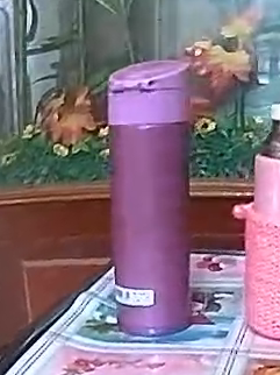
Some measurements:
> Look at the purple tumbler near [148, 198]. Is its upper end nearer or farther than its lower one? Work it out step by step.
Ends: upper [144, 62]; lower [155, 336]
Axis, lower to upper (right, down, forward): (-0.06, -0.99, -0.15)
Result: nearer
